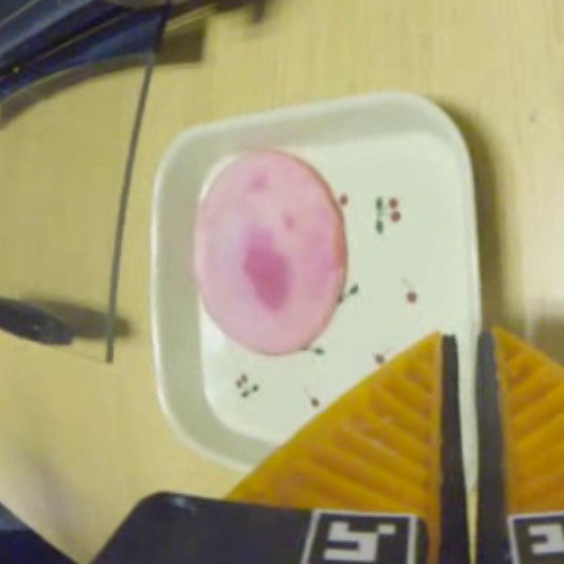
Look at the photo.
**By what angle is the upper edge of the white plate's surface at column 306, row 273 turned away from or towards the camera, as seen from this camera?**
5° towards the camera.

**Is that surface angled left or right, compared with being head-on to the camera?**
Left.

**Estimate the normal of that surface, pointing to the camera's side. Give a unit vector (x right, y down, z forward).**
(-0.66, 0.08, -0.75)

